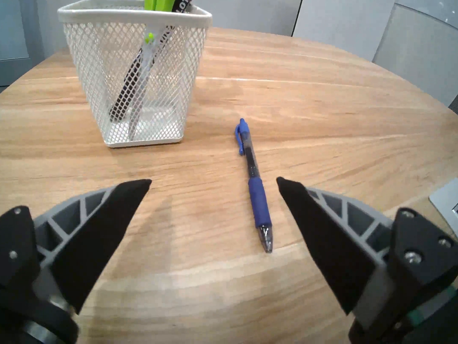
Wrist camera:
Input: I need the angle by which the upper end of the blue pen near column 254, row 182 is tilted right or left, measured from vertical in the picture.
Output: 12 degrees left
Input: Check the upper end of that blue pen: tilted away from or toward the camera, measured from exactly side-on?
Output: away from the camera
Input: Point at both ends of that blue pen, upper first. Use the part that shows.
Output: column 240, row 118 and column 269, row 252
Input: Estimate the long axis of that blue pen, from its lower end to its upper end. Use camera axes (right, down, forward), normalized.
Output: x=-0.07, y=-0.73, z=0.68
